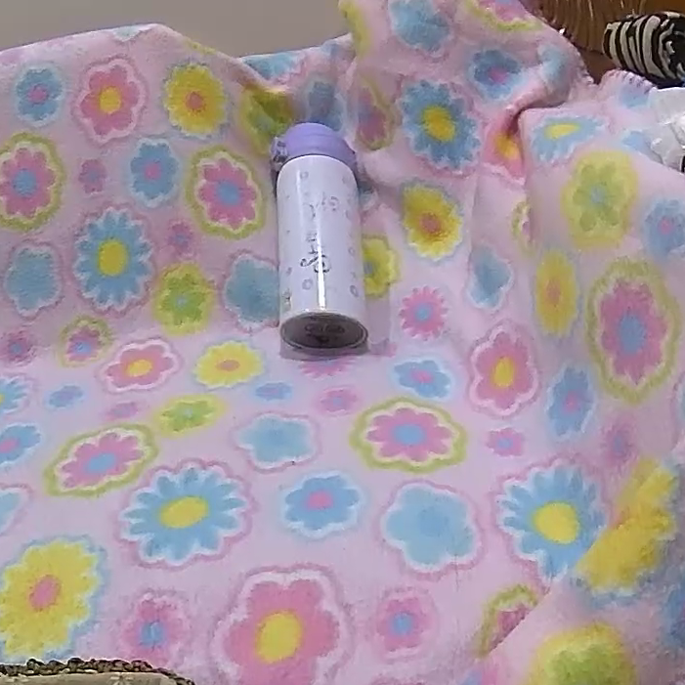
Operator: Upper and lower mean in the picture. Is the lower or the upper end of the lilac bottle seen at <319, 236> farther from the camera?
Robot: The upper end
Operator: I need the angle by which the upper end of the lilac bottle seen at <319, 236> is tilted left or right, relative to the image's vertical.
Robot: 4° left
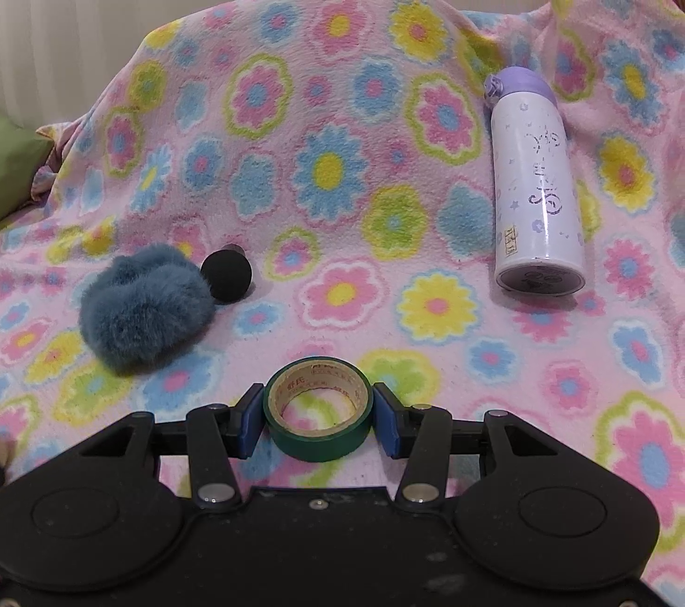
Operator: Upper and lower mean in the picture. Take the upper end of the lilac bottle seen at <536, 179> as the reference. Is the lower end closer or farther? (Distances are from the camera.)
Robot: Closer
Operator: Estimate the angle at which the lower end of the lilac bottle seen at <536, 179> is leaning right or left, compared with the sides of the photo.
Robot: 9° right
